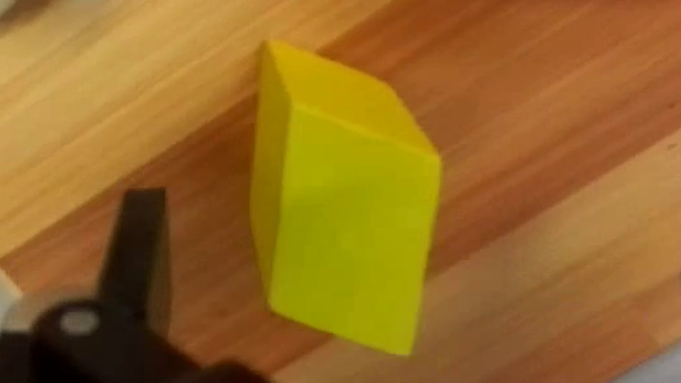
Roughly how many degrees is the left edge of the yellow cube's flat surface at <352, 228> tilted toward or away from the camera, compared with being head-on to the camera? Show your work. Normal (right, down, forward): [0.09, 0.35, -0.93]
Result: 6° toward
